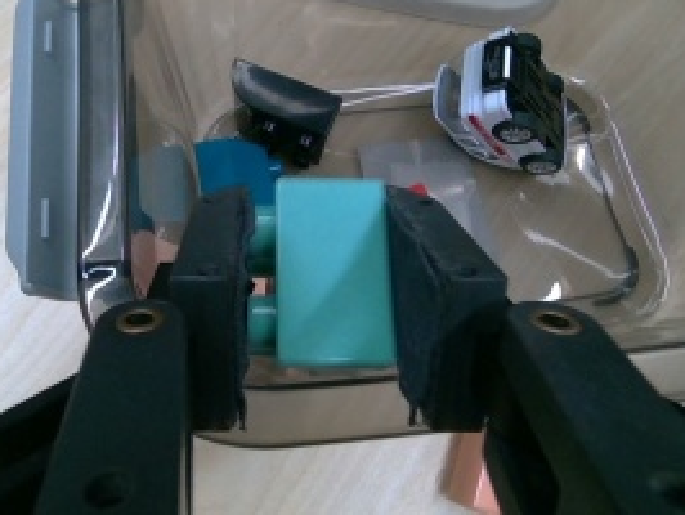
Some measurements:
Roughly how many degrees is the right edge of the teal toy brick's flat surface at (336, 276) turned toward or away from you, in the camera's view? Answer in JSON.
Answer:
{"direction": "away", "degrees": 8}
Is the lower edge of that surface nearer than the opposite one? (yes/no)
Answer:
yes
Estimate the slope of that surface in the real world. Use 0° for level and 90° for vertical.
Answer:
8°
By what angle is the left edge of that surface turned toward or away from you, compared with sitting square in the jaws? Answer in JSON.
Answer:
{"direction": "toward", "degrees": 1}
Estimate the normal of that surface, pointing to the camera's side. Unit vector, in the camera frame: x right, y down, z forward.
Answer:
x=0.14, y=-0.40, z=-0.91
